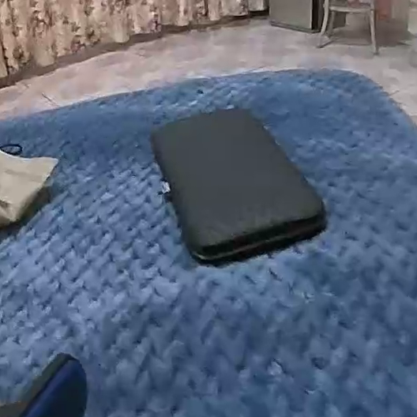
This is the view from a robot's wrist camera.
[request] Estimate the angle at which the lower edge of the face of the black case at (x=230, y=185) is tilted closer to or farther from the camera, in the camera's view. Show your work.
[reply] Normal (right, down, forward): [-0.15, -0.78, -0.61]
Result: 55° closer to the camera
